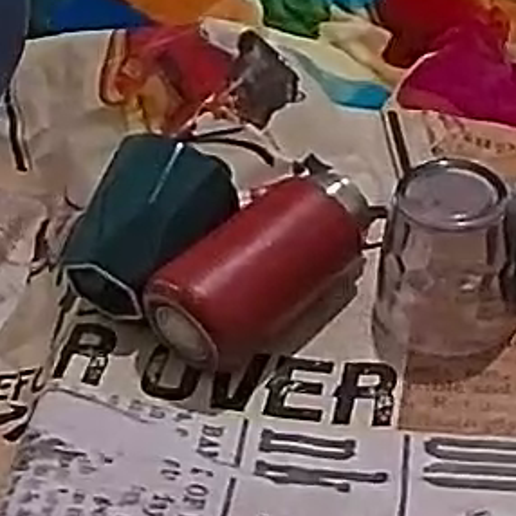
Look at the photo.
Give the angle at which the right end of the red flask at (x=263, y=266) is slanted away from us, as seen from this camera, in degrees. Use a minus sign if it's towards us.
30

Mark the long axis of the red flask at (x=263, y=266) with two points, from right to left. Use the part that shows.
(x=353, y=180) and (x=171, y=350)

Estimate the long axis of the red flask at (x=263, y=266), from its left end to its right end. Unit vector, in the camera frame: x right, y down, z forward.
[0.61, -0.61, 0.50]

